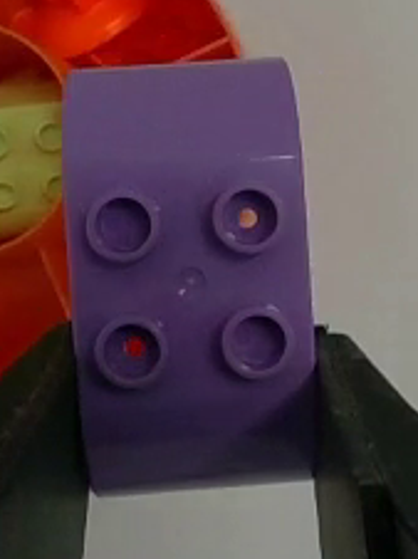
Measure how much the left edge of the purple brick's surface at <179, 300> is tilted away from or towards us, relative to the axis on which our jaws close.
1 degree away from us.
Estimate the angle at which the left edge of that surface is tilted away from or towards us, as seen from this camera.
5 degrees away from us.
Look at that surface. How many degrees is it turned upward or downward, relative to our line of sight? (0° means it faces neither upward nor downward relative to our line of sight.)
6 degrees downward.
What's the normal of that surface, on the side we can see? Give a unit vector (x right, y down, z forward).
(-0.06, 0.08, -0.99)
